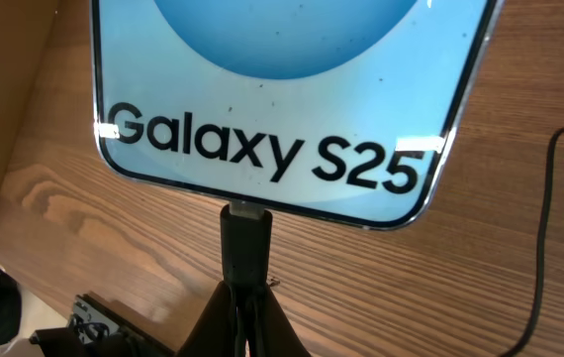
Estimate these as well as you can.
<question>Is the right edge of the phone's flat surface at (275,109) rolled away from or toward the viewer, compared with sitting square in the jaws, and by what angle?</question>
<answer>11 deg toward</answer>
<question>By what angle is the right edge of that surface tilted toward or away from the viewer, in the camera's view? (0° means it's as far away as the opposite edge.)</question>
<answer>6 deg toward</answer>
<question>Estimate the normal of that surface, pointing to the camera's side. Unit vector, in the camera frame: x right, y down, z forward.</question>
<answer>(-0.09, 0.26, -0.96)</answer>
